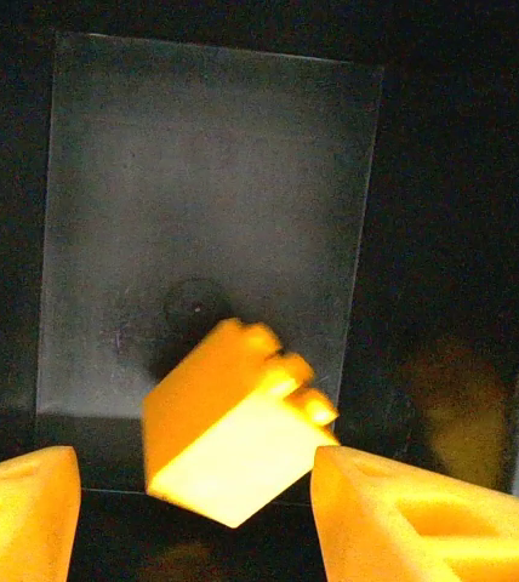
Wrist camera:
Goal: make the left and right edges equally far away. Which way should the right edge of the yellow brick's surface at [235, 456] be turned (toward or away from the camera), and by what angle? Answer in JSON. {"turn": "toward", "degrees": 12}
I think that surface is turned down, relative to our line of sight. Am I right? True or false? True.
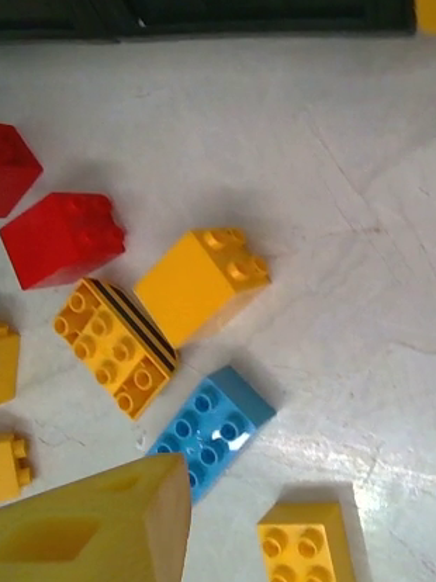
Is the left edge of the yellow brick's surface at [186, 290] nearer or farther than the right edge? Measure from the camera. Farther.
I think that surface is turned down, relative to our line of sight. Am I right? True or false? True.
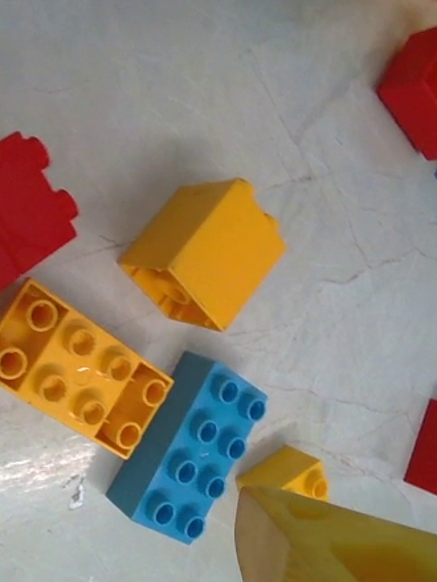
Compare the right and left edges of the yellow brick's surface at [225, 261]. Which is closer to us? Left.
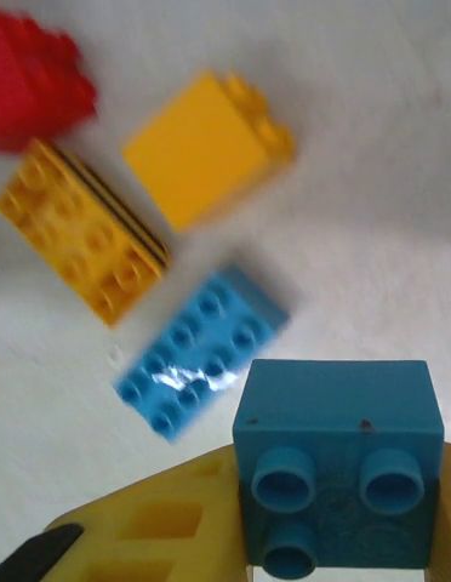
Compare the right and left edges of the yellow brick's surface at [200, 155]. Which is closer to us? Right.
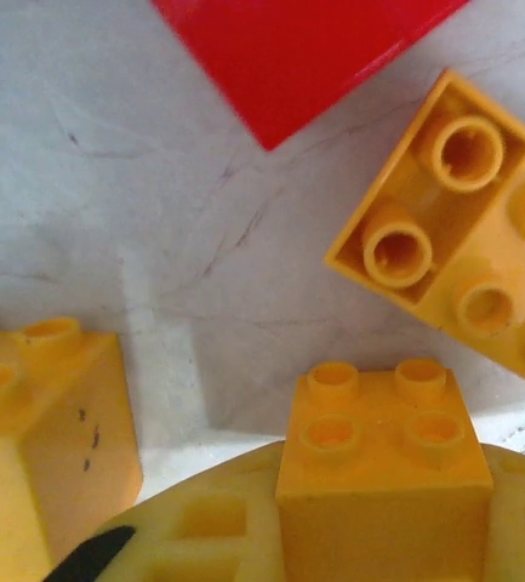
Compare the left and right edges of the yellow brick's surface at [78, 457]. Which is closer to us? Left.
